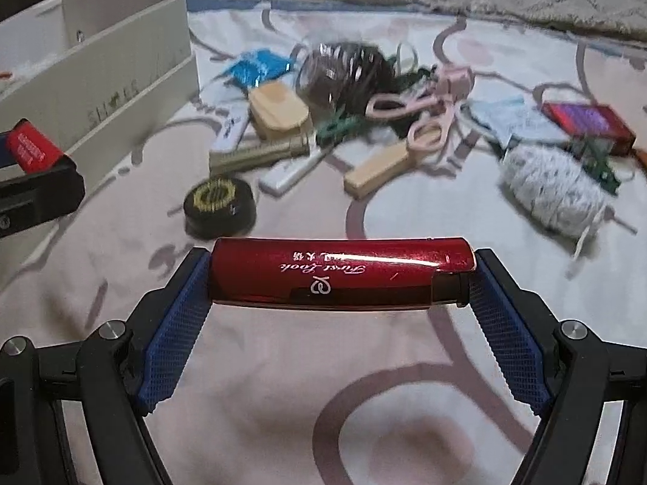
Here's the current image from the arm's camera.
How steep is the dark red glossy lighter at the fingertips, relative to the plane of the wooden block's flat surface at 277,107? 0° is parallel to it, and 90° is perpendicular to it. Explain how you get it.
Ends: right 475,271; left 209,270
Axis, left to right (right, down, forward): (1.00, 0.01, -0.08)
Other normal: (-0.15, -0.58, -0.80)
Result: 5 degrees

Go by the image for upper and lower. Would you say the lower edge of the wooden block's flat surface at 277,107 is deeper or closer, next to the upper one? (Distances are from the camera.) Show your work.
Normal (right, down, forward): (-0.15, -0.58, -0.80)
Result: closer

